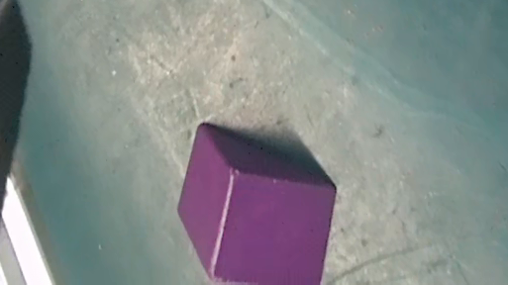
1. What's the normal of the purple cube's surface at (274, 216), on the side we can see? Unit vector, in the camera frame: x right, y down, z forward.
(0.41, 0.34, -0.85)
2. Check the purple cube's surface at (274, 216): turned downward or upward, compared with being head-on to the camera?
Downward.
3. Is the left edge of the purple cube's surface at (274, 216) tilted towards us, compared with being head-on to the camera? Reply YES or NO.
YES
